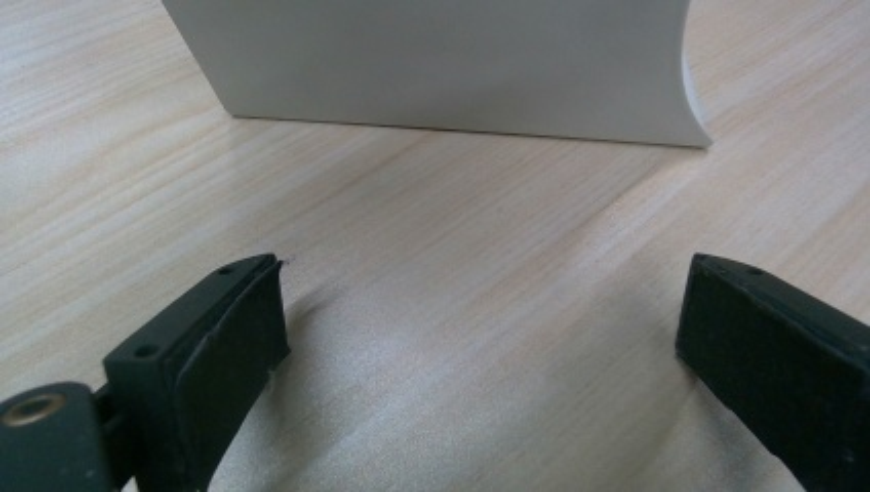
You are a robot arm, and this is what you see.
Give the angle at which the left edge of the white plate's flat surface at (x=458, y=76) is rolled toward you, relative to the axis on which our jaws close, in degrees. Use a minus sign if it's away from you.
-6
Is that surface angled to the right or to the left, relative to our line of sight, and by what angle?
5° to the left
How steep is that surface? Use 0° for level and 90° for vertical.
85°
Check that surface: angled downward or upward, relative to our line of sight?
downward
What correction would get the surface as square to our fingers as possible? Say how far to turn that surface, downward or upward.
turn it 40° upward
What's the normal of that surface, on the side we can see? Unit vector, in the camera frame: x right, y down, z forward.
x=-0.10, y=0.84, z=-0.53
